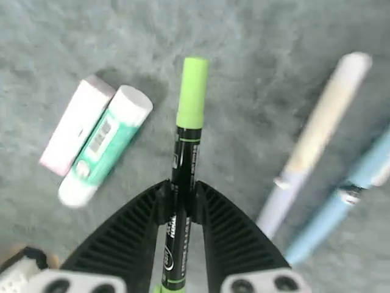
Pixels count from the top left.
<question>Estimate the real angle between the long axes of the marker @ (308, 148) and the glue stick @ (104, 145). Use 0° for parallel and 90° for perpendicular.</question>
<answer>17 degrees</answer>
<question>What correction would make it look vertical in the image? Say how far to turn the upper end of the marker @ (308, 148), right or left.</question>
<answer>turn it 28 degrees left</answer>
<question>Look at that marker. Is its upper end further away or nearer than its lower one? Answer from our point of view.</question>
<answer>nearer</answer>
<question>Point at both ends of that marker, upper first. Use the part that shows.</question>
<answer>(361, 52) and (262, 234)</answer>
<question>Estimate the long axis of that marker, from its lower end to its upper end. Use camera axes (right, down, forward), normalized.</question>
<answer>[0.29, -0.86, -0.42]</answer>
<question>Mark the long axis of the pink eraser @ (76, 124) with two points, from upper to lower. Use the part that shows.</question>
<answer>(102, 79) and (49, 171)</answer>
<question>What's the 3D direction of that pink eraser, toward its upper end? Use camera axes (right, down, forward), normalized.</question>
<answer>[0.59, -0.72, -0.37]</answer>
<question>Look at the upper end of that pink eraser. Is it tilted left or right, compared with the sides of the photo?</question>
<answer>right</answer>
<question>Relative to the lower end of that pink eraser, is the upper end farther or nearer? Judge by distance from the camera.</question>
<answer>nearer</answer>
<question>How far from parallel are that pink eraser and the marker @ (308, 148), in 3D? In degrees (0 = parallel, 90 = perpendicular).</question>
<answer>19 degrees</answer>
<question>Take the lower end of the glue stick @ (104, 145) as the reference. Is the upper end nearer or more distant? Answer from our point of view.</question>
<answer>nearer</answer>
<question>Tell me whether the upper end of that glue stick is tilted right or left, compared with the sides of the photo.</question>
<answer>right</answer>
